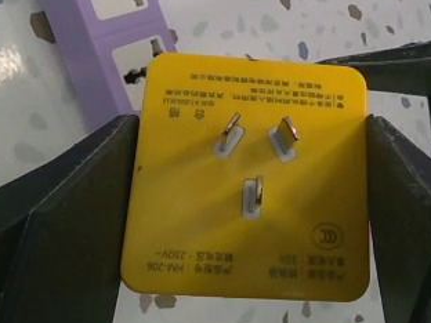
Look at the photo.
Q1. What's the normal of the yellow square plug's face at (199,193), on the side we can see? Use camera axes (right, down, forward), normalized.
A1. [0.00, -0.10, -0.99]

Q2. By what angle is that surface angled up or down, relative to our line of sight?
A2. Up by 3 deg.

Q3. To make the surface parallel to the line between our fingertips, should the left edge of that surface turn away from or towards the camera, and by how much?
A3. Turn it away from the camera by 5 deg.

